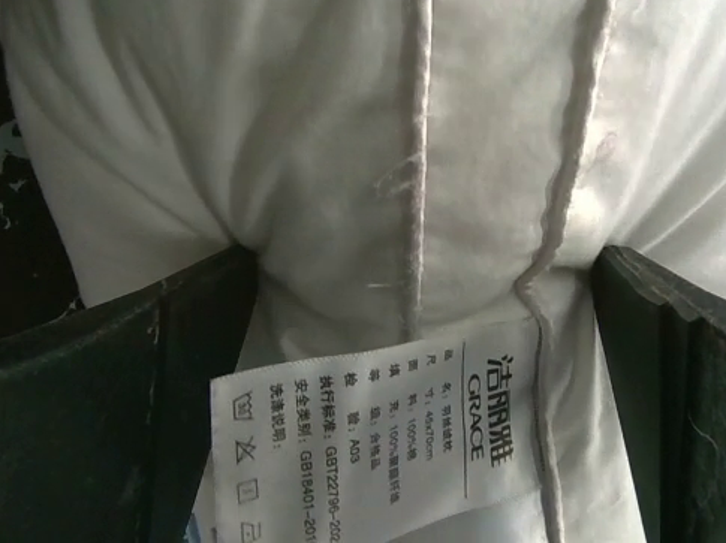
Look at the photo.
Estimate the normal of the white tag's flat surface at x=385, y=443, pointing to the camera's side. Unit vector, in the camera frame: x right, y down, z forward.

[0.35, 0.32, -0.88]

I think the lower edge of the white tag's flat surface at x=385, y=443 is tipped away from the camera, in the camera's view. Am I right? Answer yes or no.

yes

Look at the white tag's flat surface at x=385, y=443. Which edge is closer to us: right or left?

left

